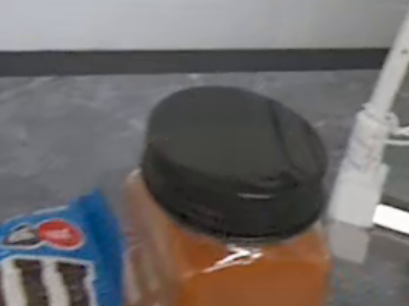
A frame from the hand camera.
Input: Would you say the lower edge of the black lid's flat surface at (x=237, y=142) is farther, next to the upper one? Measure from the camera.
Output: no
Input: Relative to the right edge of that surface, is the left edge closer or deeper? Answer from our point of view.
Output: closer
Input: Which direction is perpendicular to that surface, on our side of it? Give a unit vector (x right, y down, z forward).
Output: [0.12, -0.77, -0.63]
